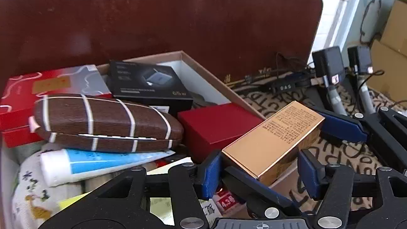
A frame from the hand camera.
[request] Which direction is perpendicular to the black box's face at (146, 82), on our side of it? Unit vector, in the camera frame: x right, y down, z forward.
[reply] x=0.27, y=-0.82, z=-0.50
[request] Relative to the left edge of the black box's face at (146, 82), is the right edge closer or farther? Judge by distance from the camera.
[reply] Farther.
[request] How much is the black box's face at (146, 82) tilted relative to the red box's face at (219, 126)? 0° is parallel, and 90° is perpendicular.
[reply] 11°.
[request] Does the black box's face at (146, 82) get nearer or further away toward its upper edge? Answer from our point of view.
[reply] Further away.
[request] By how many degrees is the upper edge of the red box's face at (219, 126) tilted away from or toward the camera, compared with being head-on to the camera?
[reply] Away by 59°.
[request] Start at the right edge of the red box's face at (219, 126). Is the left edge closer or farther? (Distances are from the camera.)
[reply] Closer.
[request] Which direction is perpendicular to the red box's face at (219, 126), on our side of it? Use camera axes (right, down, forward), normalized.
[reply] x=0.09, y=-0.87, z=-0.48
